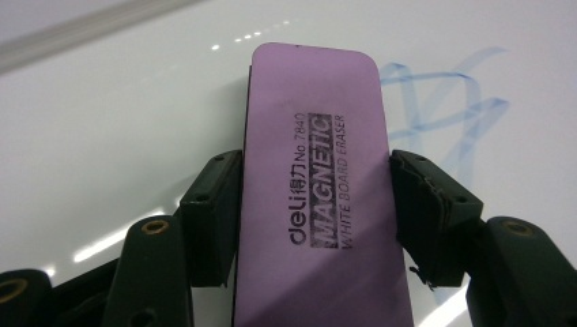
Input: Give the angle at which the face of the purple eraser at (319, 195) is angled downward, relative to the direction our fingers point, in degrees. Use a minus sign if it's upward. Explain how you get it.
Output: Normal (right, down, forward): [0.12, -0.38, -0.92]
Fingers: [0.00, -0.30, 0.95]
Result: -40
